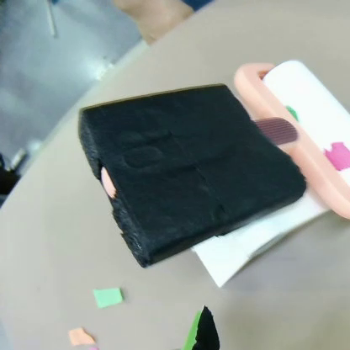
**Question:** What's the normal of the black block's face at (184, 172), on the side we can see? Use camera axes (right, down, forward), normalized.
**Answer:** (0.15, -0.57, -0.80)

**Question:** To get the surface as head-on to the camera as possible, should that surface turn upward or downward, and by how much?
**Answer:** turn it down by 36 degrees

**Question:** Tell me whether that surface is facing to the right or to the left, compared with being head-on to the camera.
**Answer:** right

